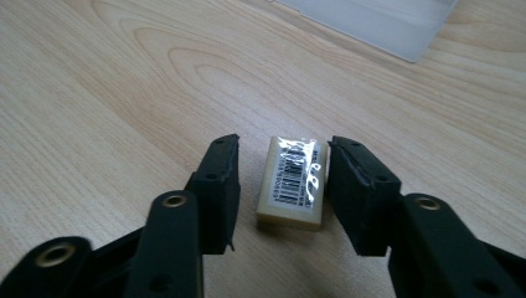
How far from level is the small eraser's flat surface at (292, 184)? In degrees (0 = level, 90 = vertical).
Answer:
1 degree
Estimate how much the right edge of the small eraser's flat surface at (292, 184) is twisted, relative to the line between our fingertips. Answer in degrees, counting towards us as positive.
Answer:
1
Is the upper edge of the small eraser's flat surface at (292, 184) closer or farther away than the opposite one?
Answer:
farther away
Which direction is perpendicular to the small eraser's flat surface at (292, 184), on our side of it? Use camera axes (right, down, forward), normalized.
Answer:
x=0.00, y=-0.47, z=-0.88
